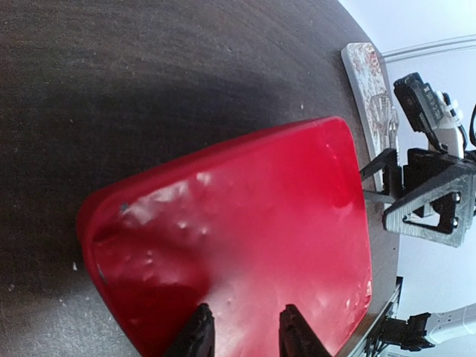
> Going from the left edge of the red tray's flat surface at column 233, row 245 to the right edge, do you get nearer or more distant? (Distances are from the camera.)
More distant.
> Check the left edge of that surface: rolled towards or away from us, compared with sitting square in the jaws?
Towards.
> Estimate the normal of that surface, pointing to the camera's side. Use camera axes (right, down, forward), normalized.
x=0.63, y=-0.05, z=-0.77
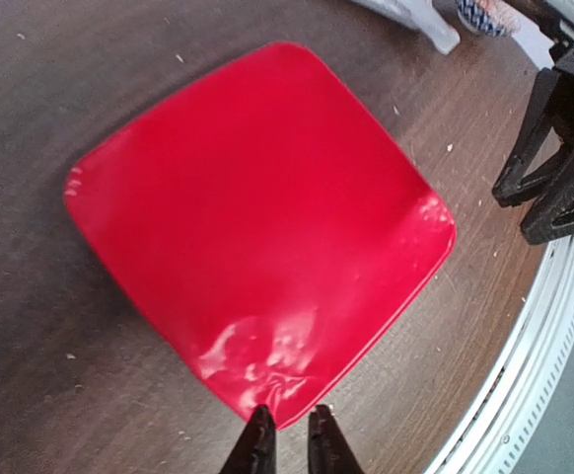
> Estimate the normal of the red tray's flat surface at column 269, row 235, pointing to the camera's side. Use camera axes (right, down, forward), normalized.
x=0.25, y=-0.19, z=-0.95
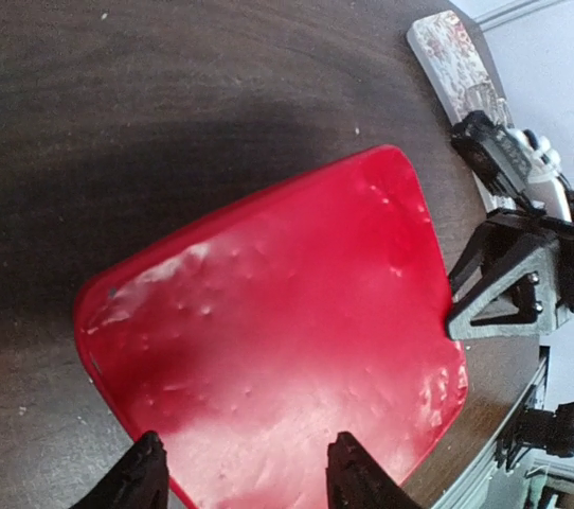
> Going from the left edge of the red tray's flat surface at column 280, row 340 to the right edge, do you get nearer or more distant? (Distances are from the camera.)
More distant.
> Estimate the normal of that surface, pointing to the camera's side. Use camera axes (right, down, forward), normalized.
x=0.56, y=-0.06, z=-0.82
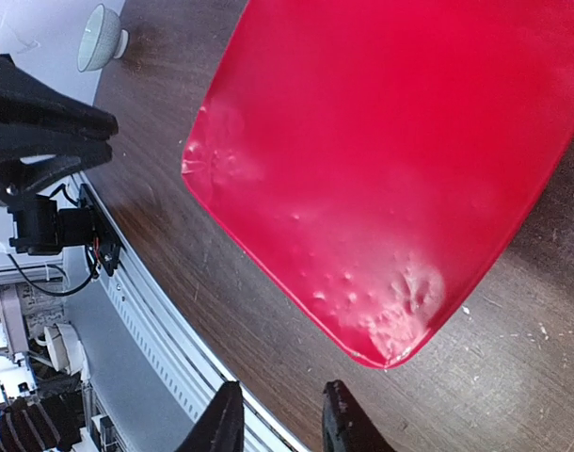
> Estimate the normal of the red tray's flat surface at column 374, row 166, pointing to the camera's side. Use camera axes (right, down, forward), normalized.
x=-0.61, y=0.06, z=-0.79
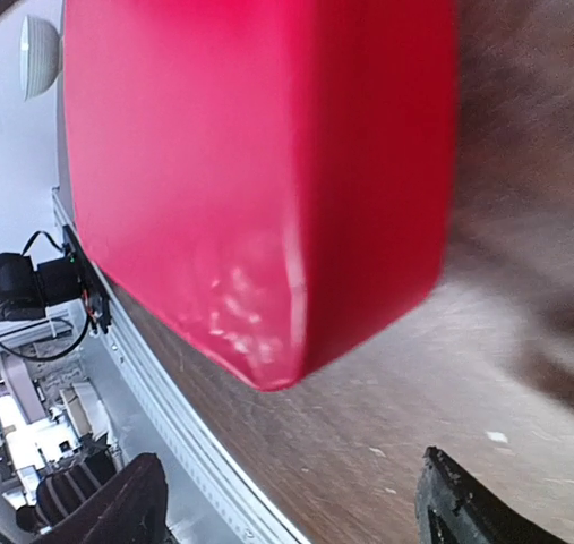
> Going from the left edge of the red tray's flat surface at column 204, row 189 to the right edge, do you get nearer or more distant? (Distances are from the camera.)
Nearer.
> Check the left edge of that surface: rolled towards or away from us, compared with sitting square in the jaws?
Away.
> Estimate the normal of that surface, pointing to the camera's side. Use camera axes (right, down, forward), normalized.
x=-0.72, y=0.26, z=-0.64
